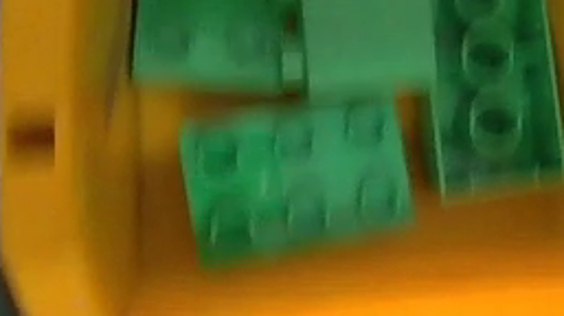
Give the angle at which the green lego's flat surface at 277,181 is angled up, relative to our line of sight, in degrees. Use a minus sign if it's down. -2
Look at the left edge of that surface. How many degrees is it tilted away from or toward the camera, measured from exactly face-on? toward by 3 degrees
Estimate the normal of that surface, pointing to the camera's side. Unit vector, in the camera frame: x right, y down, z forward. [0.06, 0.01, -1.00]
